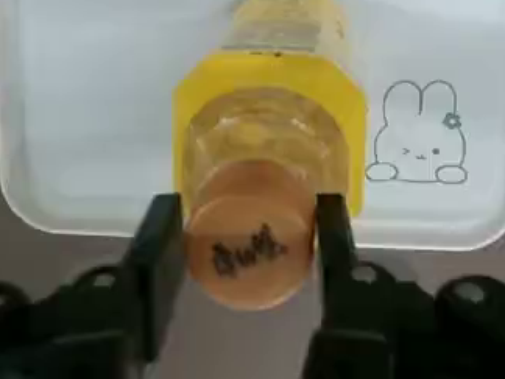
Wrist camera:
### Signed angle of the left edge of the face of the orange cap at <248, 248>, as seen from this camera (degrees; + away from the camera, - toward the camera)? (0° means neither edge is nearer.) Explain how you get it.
Normal (right, down, forward): (-0.08, 0.39, -0.92)
Result: 5

